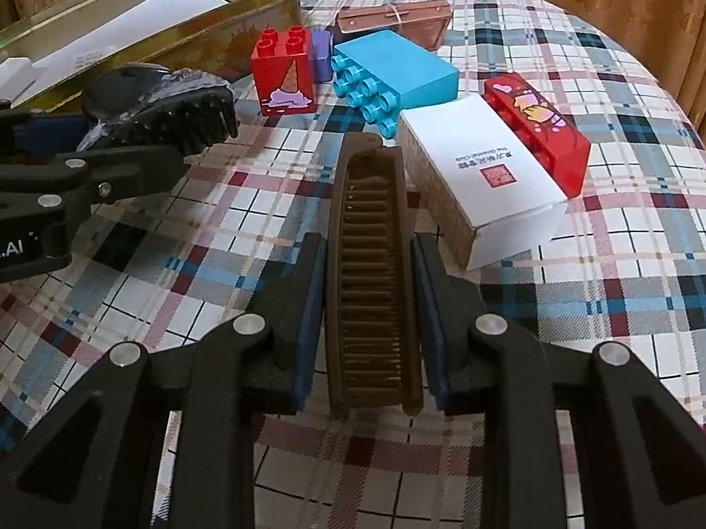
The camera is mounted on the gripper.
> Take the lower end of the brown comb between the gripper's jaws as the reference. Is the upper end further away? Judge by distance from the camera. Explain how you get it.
Ends: upper (365, 133); lower (372, 417)
Axis, lower to upper (right, down, forward): x=0.00, y=-0.86, z=0.52
Result: yes
